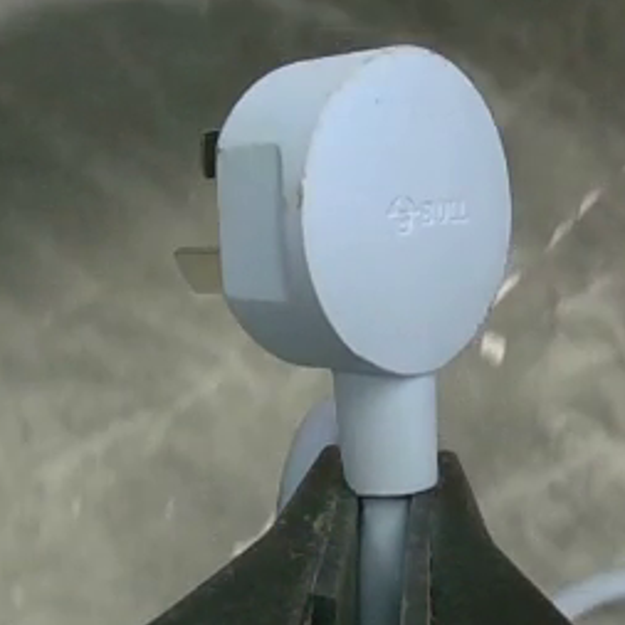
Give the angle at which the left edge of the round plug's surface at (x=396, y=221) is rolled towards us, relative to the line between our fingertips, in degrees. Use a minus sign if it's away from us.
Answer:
46
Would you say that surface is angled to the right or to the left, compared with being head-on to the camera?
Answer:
To the right
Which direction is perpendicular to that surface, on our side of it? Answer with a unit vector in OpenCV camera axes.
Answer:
x=0.63, y=0.00, z=-0.78
